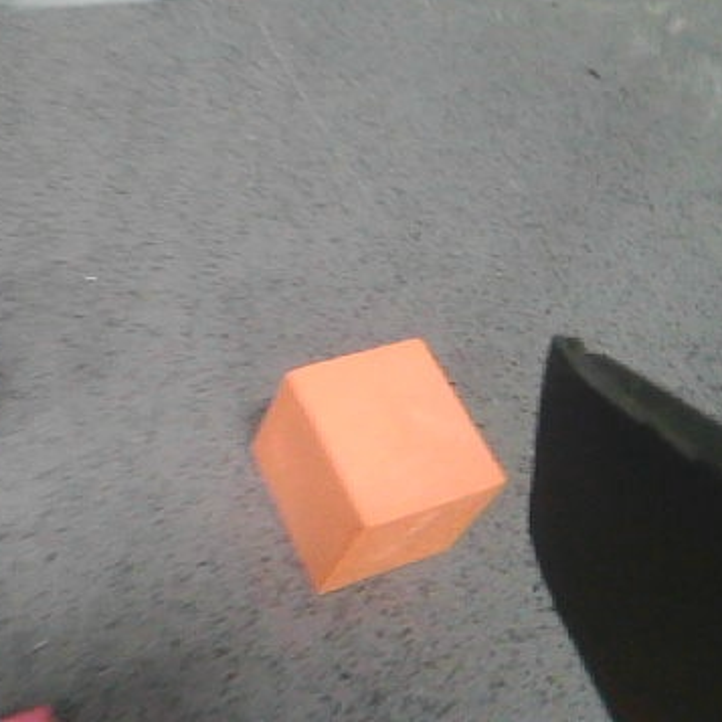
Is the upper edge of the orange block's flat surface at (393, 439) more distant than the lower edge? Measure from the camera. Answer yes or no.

Yes.

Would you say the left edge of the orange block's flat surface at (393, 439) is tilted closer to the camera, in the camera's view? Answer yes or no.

Yes.

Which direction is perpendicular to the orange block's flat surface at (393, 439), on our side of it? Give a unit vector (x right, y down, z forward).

[0.30, -0.55, -0.78]

